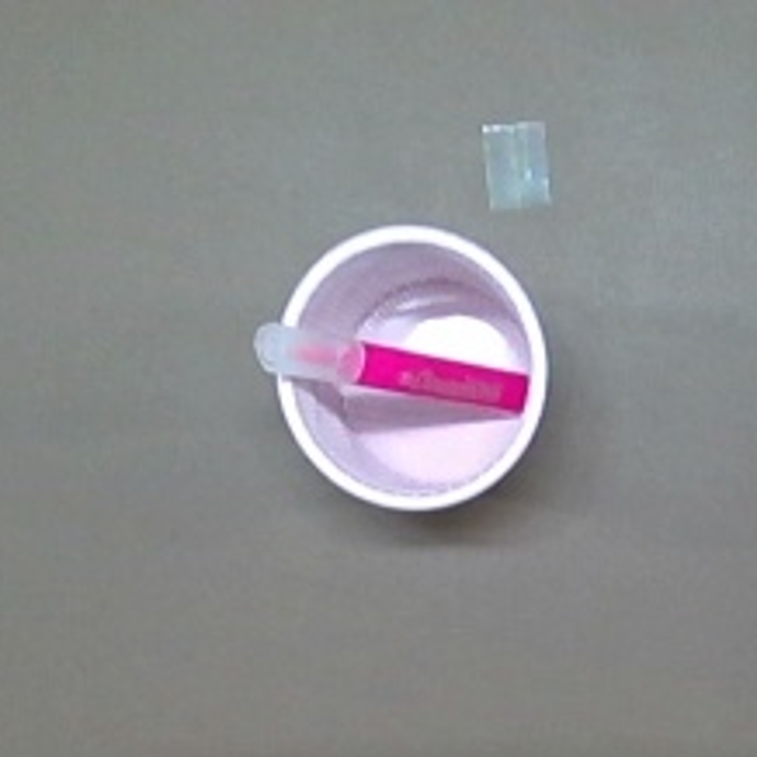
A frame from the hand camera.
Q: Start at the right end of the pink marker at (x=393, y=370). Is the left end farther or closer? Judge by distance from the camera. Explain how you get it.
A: Ends: left (x=254, y=346); right (x=527, y=394)
Axis, right to left (right, down, forward): (-0.76, -0.11, -0.64)
Result: closer
